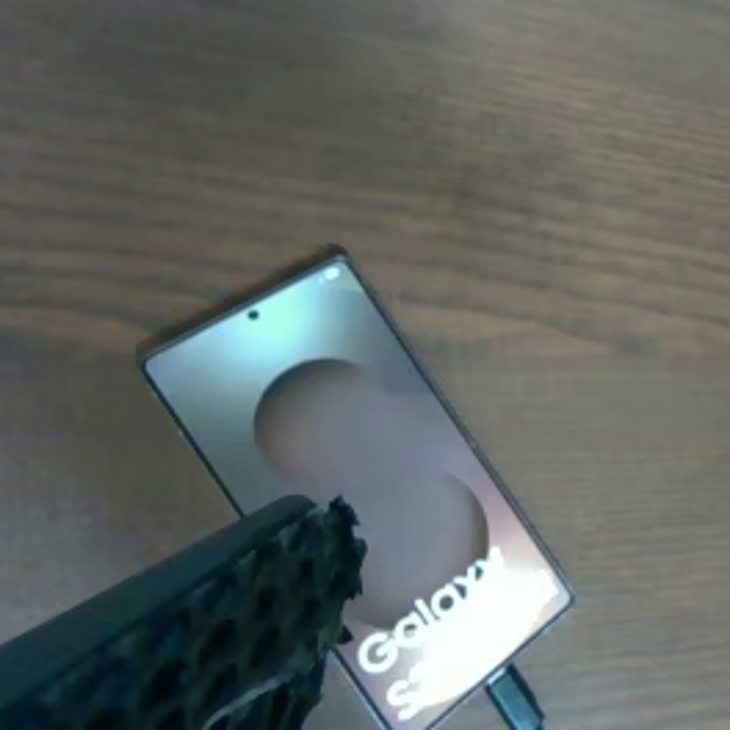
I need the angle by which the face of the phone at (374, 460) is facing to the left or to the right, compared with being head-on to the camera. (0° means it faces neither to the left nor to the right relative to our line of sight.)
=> to the right by 8 degrees
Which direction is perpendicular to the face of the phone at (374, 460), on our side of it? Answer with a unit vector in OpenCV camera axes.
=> (0.13, -0.18, -0.98)
